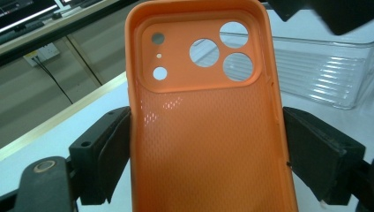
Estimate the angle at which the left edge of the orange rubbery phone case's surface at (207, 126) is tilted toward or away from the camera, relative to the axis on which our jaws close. Toward by 1°
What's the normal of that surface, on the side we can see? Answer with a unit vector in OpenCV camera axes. (0.01, -0.16, -0.99)
